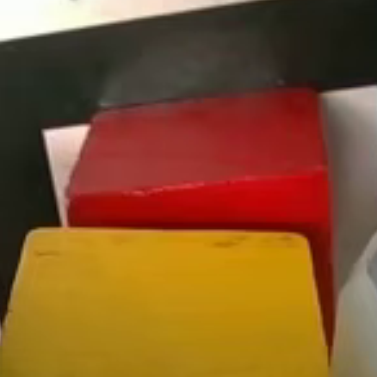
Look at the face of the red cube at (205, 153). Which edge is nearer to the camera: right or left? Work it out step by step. Normal (right, down, forward): [-0.11, -0.91, -0.39]
Result: The right edge.
